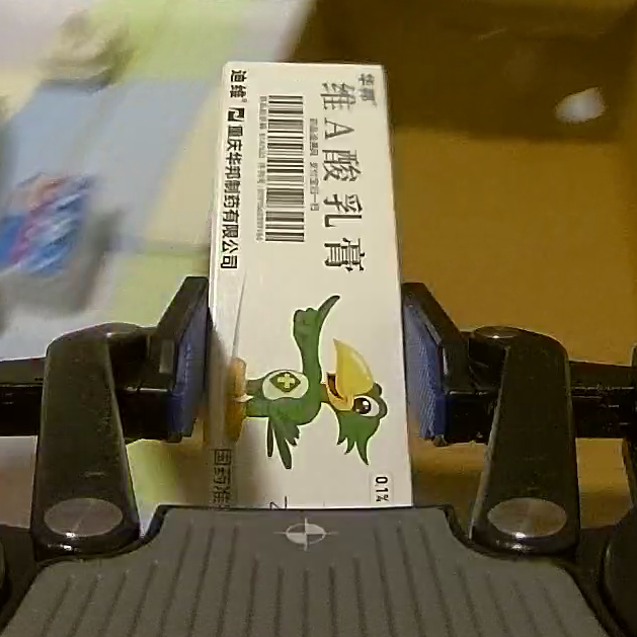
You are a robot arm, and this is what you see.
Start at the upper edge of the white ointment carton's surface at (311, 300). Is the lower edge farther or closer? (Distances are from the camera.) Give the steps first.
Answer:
Normal (right, down, forward): [0.05, -0.35, -0.93]
Result: Closer
